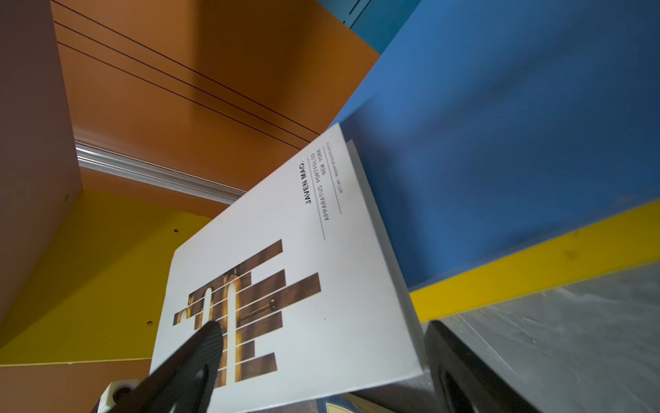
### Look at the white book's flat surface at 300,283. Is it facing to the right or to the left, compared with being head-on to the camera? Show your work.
Normal (right, down, forward): (-0.58, -0.36, -0.73)
Result: left

